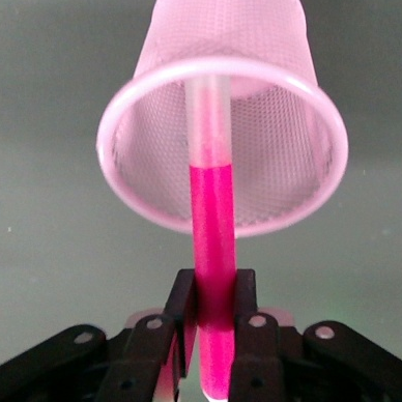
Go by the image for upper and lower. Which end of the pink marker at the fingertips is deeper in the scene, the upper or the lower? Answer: the lower end
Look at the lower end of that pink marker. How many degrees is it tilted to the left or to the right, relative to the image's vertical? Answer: to the right by 1°
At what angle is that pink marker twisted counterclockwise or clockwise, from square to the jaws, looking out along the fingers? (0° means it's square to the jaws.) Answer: 0°
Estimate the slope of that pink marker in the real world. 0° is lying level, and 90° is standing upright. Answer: 37°
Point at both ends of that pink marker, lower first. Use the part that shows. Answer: (216, 400) and (208, 75)
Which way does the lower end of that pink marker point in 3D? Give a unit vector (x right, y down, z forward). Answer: x=0.03, y=0.97, z=0.25
